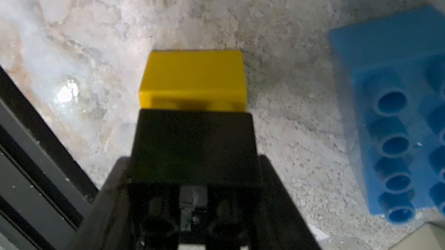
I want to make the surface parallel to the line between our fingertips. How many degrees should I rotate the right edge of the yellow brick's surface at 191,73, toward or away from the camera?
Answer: turn it away from the camera by 3 deg
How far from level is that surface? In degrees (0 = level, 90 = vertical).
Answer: 85 deg
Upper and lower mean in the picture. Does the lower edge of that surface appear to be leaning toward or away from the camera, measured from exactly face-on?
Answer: toward
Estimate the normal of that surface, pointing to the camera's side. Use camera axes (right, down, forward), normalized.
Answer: [0.03, -0.58, -0.81]
